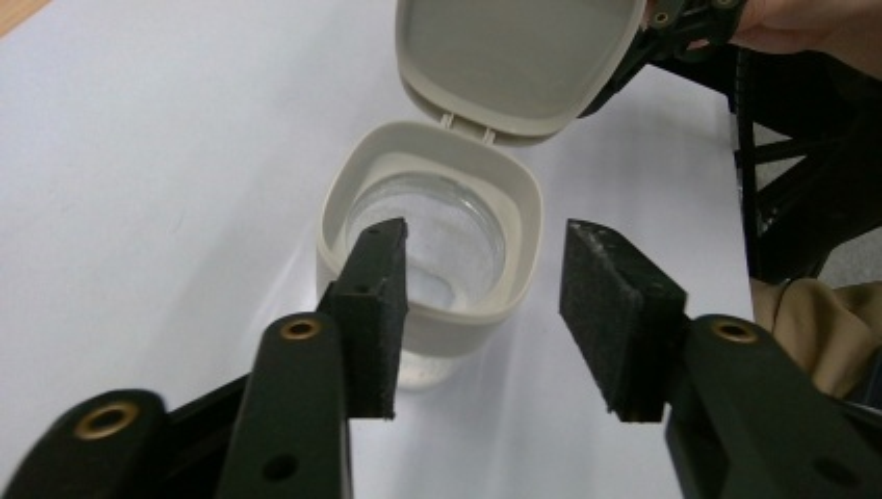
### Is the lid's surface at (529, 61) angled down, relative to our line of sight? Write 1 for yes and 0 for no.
1

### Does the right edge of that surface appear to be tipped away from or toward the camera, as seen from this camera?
Toward

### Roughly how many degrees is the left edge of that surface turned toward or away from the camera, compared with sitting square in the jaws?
22° away

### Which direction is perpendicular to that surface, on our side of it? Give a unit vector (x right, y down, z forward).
x=-0.37, y=0.79, z=-0.48

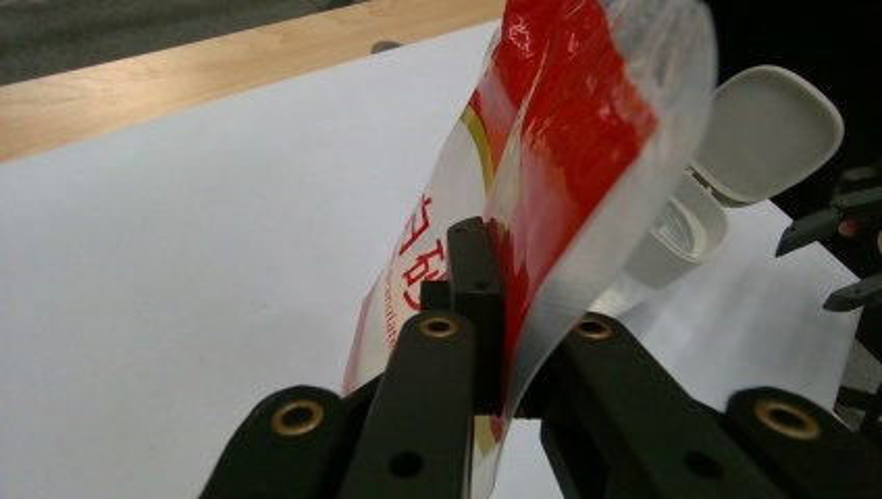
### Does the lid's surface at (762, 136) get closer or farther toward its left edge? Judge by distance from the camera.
Farther

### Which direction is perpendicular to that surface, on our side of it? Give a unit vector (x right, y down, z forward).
x=-0.77, y=0.38, z=-0.51

